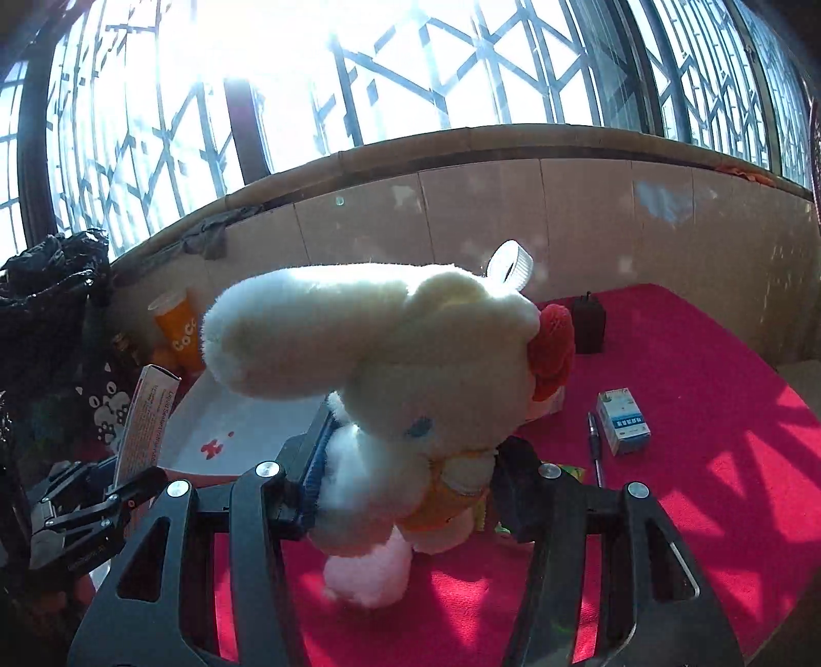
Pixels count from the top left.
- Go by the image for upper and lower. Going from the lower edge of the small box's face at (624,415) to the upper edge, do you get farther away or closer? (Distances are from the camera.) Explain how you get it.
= Normal (right, down, forward): x=-0.22, y=-0.85, z=-0.47
Result: Farther away
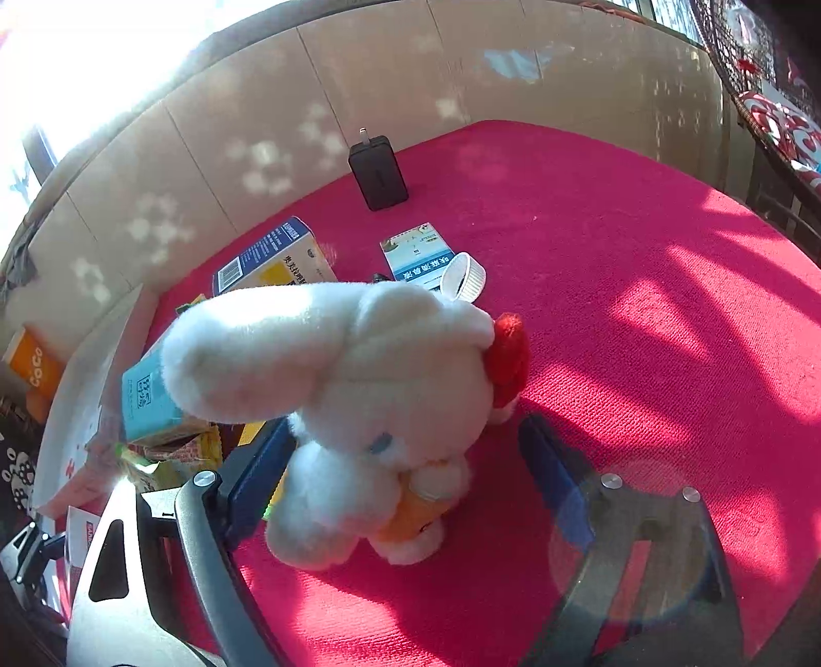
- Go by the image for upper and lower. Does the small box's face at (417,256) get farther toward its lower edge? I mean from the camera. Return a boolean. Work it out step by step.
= Normal (right, down, forward): x=-0.29, y=-0.62, z=-0.73
Result: False
